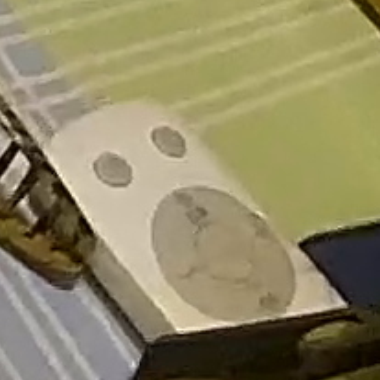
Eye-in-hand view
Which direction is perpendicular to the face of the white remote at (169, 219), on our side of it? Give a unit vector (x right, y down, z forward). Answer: [0.44, -0.65, -0.62]
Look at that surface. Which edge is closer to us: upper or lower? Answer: the lower edge
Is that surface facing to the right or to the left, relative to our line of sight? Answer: to the right
